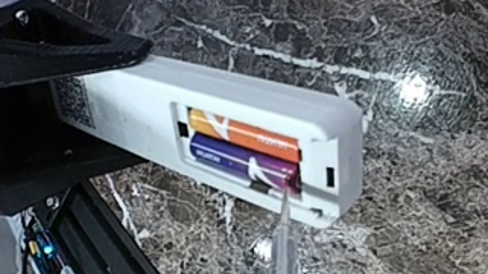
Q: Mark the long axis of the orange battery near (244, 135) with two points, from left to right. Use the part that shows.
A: (186, 117) and (302, 152)
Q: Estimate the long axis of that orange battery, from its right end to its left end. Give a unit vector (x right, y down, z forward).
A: (-0.78, -0.24, 0.58)
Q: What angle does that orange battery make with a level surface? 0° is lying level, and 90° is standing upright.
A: 4 degrees
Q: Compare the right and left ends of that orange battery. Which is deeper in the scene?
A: the left end
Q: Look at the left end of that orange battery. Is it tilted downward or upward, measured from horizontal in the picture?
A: upward
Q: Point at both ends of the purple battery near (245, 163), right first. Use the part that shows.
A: (301, 181) and (190, 144)
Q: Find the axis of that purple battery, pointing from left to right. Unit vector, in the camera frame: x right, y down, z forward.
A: (0.78, 0.24, -0.57)
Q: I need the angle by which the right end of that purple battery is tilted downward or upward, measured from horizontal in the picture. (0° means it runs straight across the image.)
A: downward by 19 degrees
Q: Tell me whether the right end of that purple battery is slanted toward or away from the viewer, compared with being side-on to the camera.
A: toward the viewer
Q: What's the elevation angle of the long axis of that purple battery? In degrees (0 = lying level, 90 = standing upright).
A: 4 degrees
